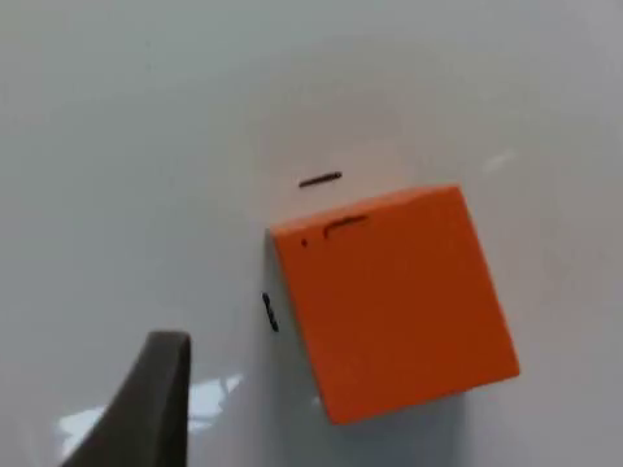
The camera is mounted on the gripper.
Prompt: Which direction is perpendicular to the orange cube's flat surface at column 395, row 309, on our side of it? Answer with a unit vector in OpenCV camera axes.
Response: x=0.06, y=-0.05, z=-1.00

